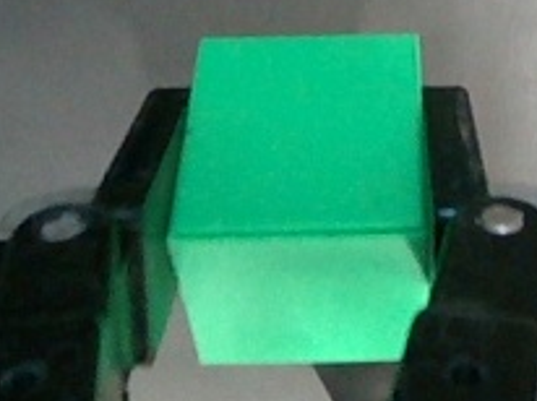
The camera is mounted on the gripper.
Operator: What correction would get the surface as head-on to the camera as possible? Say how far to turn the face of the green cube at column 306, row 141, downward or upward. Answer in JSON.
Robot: {"turn": "down", "degrees": 38}
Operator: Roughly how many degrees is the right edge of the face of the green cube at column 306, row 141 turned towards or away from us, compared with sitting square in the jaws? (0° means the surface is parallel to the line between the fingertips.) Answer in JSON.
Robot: {"direction": "away", "degrees": 2}
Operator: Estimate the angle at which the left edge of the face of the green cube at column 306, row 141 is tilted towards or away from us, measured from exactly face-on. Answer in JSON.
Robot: {"direction": "away", "degrees": 2}
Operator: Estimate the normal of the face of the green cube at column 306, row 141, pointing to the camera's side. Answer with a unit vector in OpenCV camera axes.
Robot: x=-0.06, y=-0.57, z=-0.82
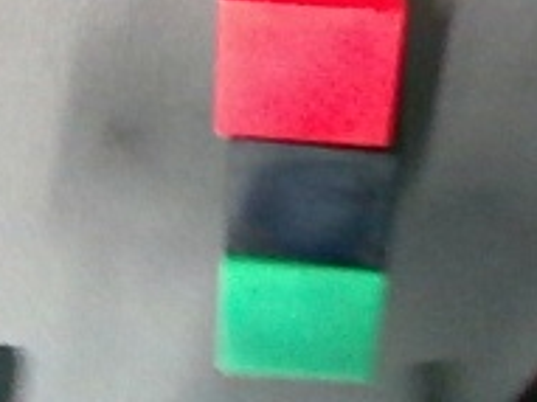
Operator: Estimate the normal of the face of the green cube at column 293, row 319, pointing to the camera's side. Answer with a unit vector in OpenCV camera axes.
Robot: x=-0.11, y=0.58, z=-0.80
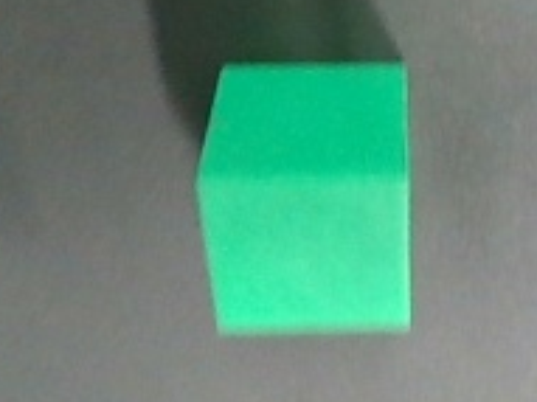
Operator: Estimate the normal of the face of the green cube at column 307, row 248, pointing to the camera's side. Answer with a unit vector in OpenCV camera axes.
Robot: x=-0.08, y=0.55, z=-0.83
